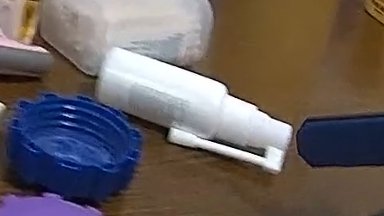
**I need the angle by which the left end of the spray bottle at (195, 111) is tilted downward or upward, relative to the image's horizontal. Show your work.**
Ends: left (100, 68); right (286, 156)
Result: 25° up.

